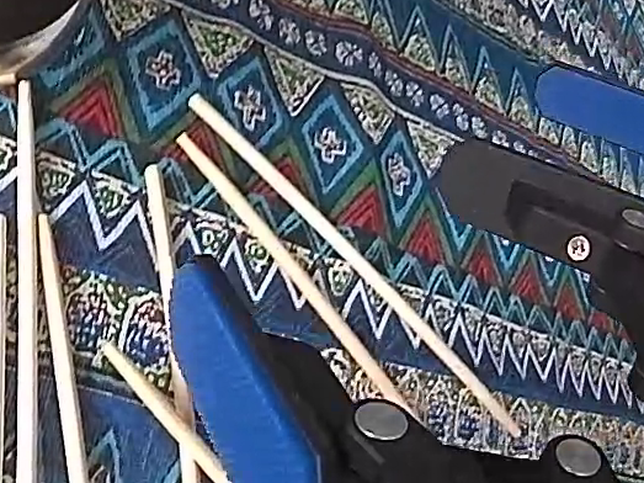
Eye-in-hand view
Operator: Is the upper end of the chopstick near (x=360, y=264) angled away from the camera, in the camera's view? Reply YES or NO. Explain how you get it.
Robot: Ends: upper (x=190, y=98); lower (x=518, y=435)
Axis, lower to upper (right, down, forward): [-0.68, -0.65, -0.35]
Result: NO
